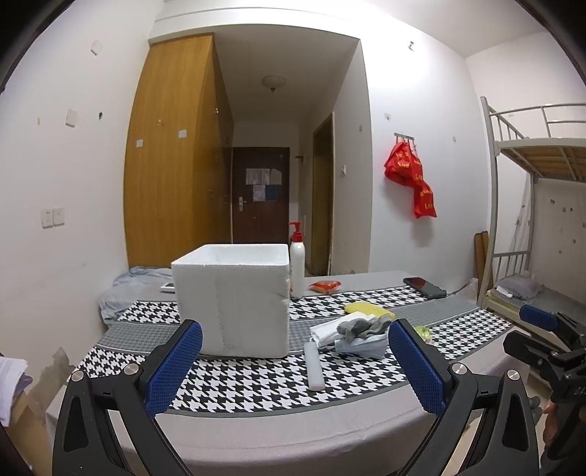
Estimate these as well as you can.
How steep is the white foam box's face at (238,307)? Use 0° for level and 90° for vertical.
89°
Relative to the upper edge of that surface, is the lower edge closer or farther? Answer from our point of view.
farther
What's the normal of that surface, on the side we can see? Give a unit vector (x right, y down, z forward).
x=0.06, y=0.14, z=-0.99
